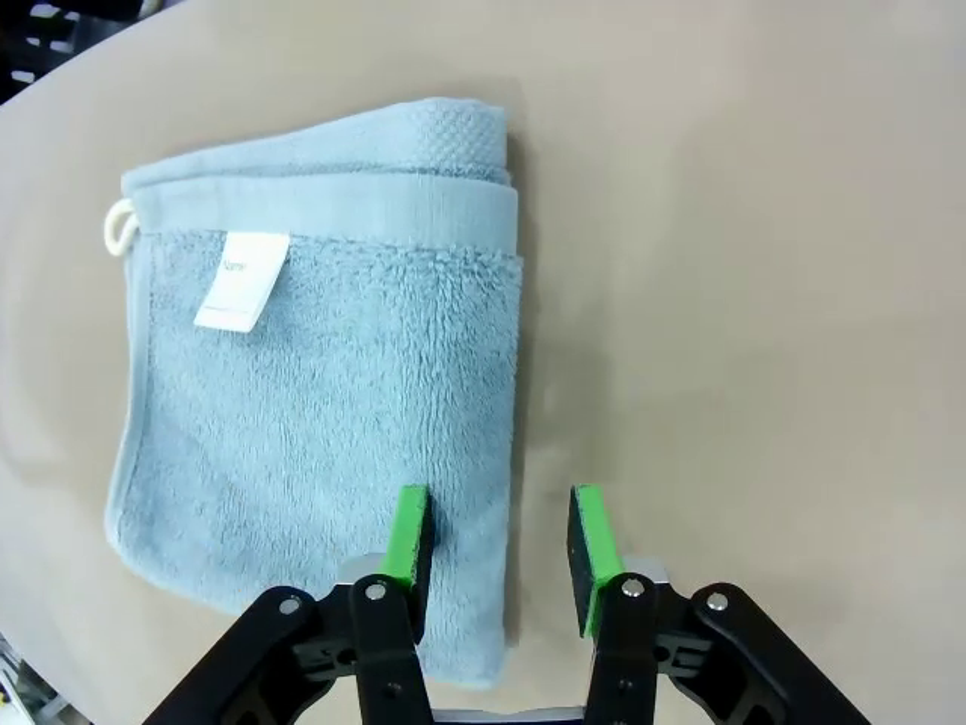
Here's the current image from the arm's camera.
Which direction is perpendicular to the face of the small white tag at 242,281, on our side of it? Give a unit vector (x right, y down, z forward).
(-0.38, -0.30, -0.87)
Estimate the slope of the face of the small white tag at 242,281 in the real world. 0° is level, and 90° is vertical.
29 degrees
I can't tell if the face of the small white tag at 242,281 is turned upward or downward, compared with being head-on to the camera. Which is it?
Up
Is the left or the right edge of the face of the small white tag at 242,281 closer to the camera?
Right
